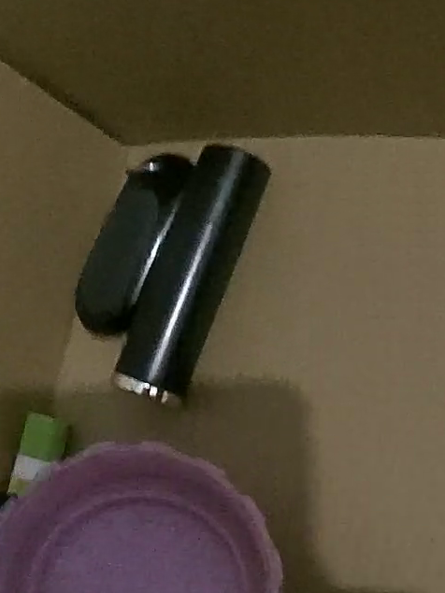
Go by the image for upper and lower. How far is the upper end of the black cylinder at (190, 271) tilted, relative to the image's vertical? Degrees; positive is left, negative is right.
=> -21
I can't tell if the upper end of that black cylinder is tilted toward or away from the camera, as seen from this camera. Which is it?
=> Away from the camera.
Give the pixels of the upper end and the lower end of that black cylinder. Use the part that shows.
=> (239, 148) and (142, 396)
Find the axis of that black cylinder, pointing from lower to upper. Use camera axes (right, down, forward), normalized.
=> x=0.35, y=-0.92, z=0.17
